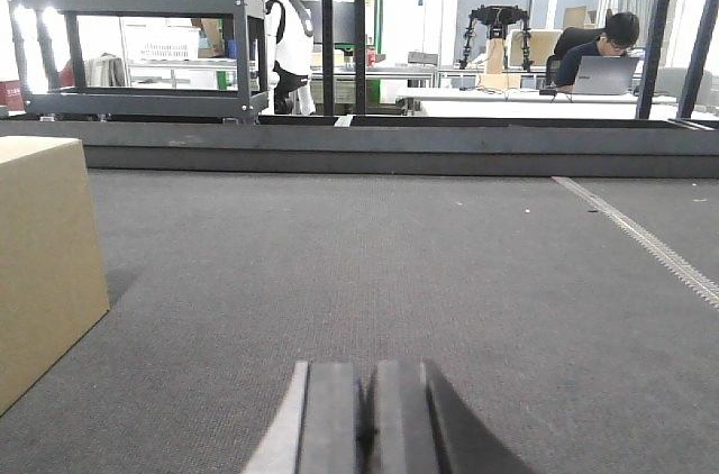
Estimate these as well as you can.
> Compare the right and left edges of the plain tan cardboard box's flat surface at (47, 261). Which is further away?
The right edge
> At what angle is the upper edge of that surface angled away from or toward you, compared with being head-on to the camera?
2 degrees away from me
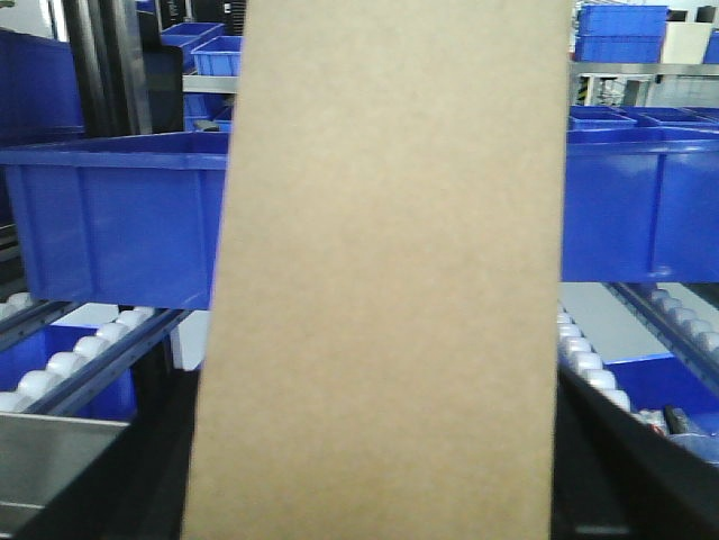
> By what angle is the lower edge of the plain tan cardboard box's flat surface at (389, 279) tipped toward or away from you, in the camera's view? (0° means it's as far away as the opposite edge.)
2 degrees toward me
